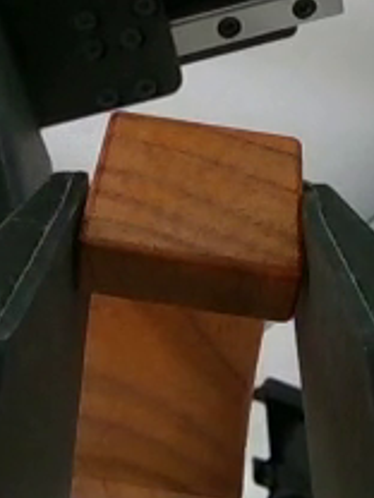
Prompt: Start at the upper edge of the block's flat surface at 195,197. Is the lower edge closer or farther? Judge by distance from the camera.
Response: closer

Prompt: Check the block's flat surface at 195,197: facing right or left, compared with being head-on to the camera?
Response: right

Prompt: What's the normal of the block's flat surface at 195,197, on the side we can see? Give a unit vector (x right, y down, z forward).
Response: x=0.10, y=-0.64, z=-0.76

